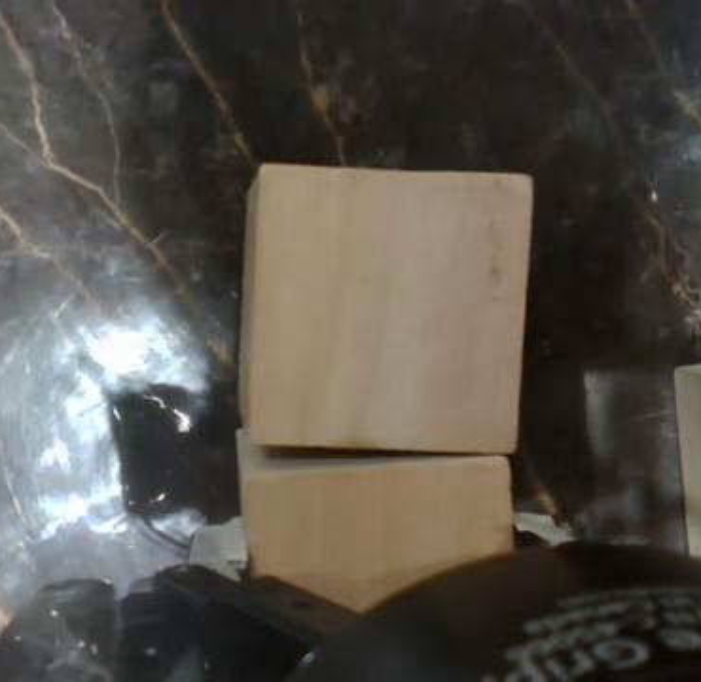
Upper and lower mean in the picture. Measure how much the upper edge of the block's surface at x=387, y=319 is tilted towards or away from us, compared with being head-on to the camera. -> 2 degrees towards us
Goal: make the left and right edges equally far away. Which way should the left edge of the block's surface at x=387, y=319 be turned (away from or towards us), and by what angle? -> turn it 12 degrees away from us
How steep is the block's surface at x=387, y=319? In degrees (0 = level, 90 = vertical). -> 1 degree
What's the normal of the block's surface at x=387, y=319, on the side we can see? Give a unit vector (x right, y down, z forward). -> (0.17, 0.05, -0.98)
